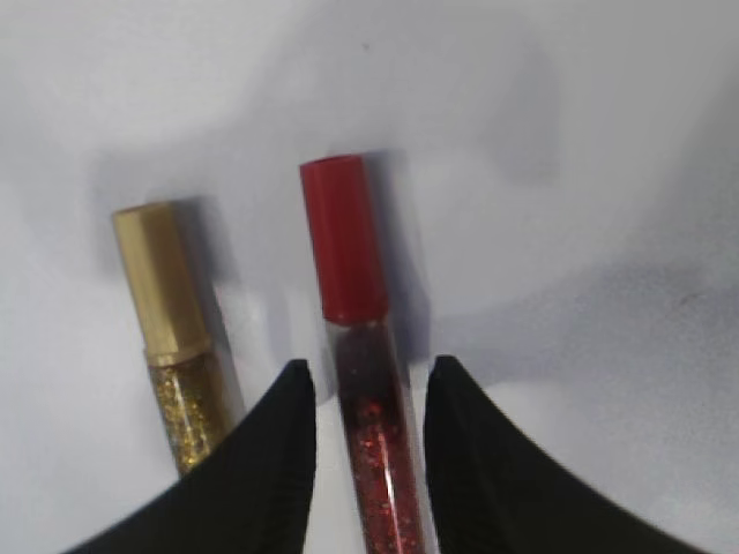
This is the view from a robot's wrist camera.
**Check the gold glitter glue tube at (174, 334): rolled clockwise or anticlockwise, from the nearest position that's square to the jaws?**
Anticlockwise.

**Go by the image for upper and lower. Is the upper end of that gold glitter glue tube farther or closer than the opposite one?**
Closer.

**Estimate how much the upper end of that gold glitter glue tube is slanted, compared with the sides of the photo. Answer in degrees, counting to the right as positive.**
-12

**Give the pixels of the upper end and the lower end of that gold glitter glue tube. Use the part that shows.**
(145, 204) and (203, 467)

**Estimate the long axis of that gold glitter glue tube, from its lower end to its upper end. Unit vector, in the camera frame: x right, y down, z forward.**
[-0.14, -0.96, -0.23]

